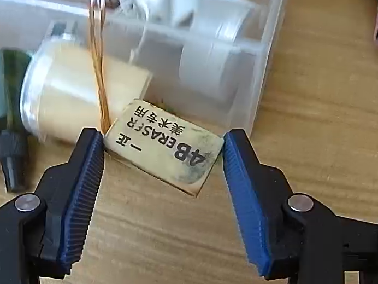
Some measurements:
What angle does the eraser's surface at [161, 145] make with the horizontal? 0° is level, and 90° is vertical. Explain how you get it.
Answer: Normal (right, down, forward): (0.07, -0.40, -0.91)
Up: (0.00, -0.56, -0.83)
Result: 11 degrees
